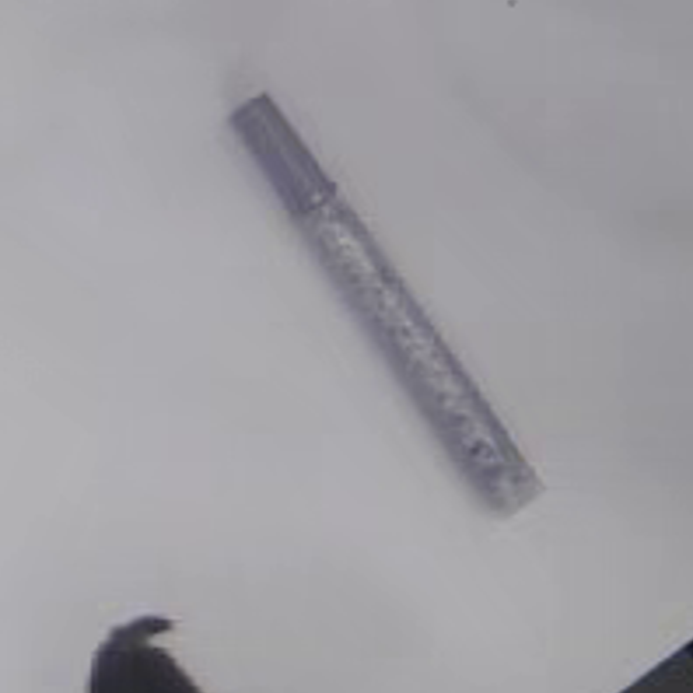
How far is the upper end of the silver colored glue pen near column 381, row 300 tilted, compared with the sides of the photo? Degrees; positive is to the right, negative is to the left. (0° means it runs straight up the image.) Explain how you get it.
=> Ends: upper column 245, row 103; lower column 523, row 506
Result: -35
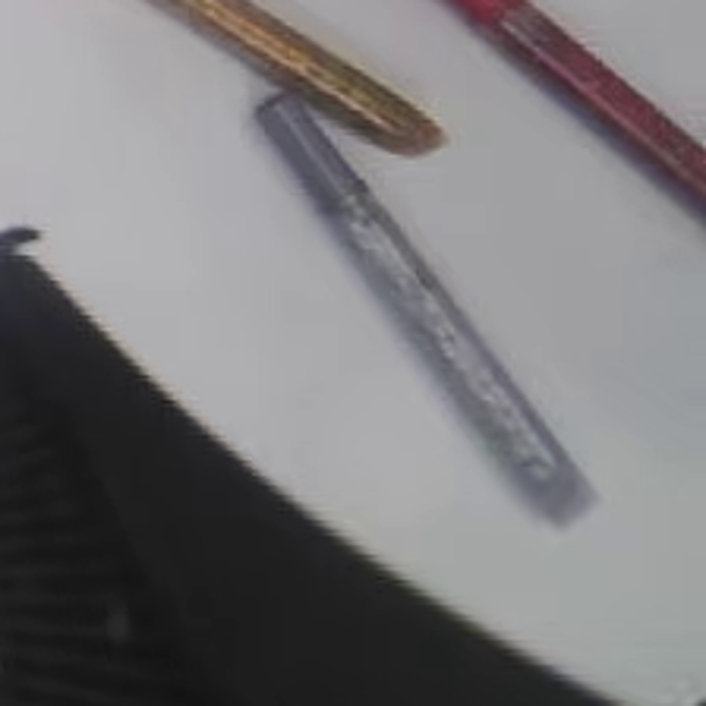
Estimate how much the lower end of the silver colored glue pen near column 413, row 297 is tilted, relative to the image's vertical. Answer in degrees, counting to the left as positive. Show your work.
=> Ends: lower column 571, row 519; upper column 271, row 100
Result: -36
